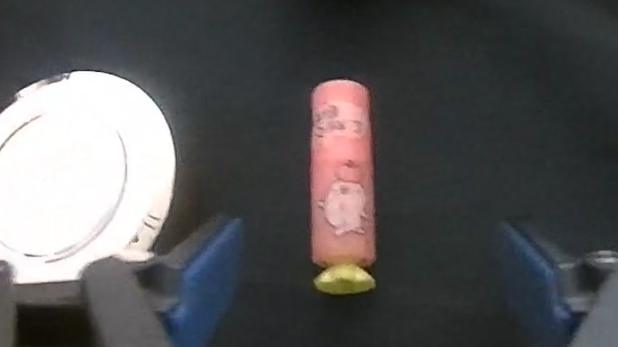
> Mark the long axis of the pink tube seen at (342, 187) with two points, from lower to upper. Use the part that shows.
(346, 293) and (339, 80)
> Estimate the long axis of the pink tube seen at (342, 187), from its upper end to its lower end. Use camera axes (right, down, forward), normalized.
(0.00, 0.91, -0.40)
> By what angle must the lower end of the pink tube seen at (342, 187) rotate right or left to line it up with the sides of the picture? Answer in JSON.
{"turn": "left", "degrees": 2}
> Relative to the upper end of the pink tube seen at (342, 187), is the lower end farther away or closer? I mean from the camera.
Closer.
